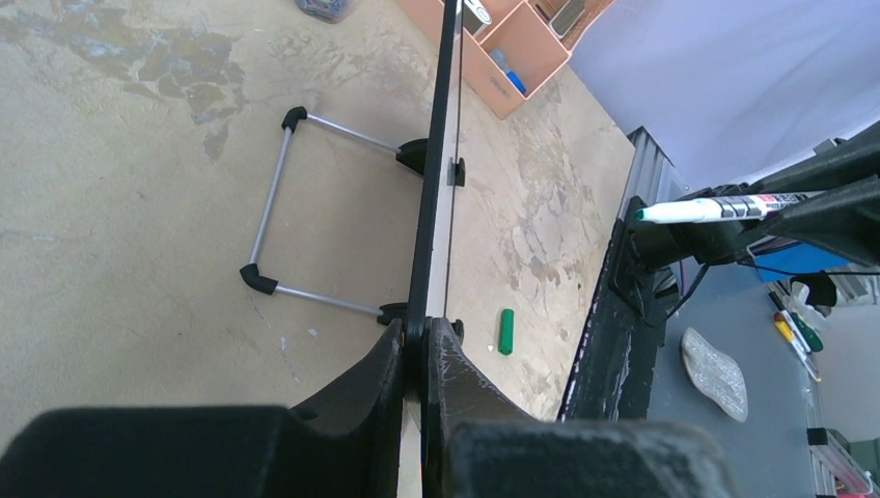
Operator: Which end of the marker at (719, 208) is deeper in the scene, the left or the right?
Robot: Right.
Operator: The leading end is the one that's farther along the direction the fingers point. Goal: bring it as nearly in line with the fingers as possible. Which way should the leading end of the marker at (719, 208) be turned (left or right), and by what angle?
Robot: Turn it 74 deg left.
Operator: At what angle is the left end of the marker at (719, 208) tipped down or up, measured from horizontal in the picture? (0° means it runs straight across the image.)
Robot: 5 deg down.
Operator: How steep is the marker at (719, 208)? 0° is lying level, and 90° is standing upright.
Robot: 22 deg.
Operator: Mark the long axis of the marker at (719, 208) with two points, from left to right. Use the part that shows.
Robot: (635, 216) and (821, 199)
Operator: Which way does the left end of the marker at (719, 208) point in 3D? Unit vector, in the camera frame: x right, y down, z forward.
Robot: [-0.95, 0.10, -0.28]
